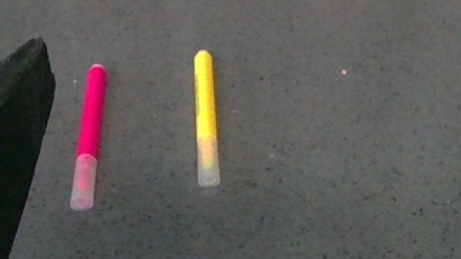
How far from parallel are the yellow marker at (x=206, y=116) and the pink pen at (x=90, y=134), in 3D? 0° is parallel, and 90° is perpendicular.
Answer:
2 deg
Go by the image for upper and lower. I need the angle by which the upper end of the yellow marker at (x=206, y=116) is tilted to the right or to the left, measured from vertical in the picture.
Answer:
3 deg left
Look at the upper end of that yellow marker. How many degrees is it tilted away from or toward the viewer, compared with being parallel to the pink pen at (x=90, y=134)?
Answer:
1 deg away
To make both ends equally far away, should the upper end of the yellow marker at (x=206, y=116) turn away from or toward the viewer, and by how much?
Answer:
turn it 42 deg toward the viewer
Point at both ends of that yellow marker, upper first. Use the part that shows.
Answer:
(x=202, y=50) and (x=209, y=186)
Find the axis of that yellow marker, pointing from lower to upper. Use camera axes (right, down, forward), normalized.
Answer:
[-0.07, -0.76, 0.65]
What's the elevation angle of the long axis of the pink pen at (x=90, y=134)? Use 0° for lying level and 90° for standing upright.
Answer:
3 deg
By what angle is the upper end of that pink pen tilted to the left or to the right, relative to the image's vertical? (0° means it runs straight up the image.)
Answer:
7 deg right
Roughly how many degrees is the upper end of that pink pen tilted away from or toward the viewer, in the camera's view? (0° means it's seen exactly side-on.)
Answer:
39 deg away
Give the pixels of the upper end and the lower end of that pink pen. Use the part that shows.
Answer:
(x=98, y=64) and (x=80, y=209)
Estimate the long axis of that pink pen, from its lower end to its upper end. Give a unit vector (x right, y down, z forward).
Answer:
[-0.10, -0.77, 0.63]
